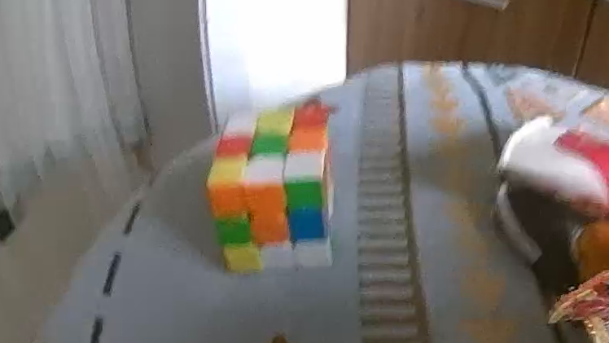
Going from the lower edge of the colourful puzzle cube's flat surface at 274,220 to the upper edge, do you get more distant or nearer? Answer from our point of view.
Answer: Nearer
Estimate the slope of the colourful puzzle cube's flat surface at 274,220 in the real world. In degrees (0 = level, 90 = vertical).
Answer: 89°
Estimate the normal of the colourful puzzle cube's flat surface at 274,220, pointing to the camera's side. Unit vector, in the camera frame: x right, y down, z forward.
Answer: [-0.05, 0.61, -0.79]
